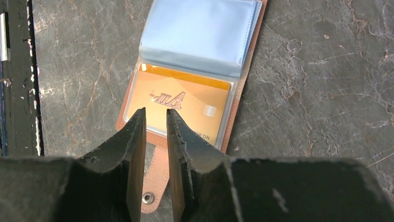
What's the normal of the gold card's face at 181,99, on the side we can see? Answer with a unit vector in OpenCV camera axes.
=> (-0.28, 0.00, -0.96)
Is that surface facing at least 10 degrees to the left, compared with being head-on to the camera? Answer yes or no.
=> Yes
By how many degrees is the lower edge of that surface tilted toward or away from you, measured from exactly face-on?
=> 2 degrees toward me
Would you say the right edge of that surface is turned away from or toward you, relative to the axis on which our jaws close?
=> Toward me
